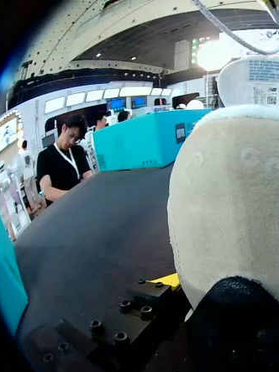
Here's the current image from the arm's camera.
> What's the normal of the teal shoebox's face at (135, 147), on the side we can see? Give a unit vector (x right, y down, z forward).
x=-0.62, y=0.44, z=-0.65
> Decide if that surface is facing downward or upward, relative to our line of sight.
Down
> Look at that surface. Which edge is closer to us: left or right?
Right
